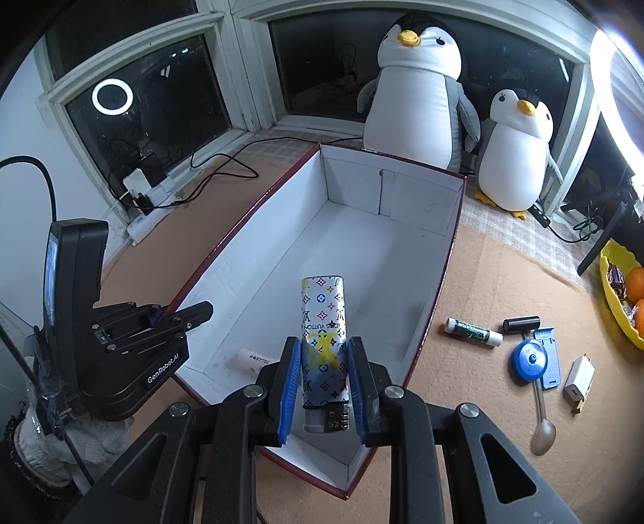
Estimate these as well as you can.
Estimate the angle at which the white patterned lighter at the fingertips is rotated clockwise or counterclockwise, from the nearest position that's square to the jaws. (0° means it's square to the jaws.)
2° counterclockwise
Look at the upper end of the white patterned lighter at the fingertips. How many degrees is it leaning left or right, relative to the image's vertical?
2° left
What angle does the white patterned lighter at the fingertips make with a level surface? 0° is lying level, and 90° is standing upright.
14°
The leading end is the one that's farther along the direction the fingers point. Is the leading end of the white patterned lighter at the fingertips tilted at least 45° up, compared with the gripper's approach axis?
yes
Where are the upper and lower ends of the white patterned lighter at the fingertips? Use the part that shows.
(321,275) and (326,432)
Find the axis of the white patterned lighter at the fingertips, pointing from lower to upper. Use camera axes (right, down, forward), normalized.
[-0.03, -0.92, 0.38]
